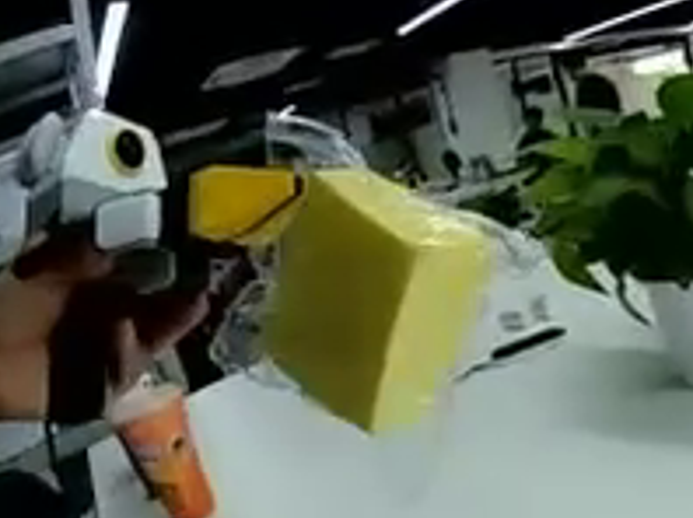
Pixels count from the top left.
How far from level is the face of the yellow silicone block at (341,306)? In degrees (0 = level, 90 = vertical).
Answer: 76°
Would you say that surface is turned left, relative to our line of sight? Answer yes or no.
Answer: yes
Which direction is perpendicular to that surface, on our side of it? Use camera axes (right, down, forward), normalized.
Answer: x=-0.69, y=0.04, z=-0.72
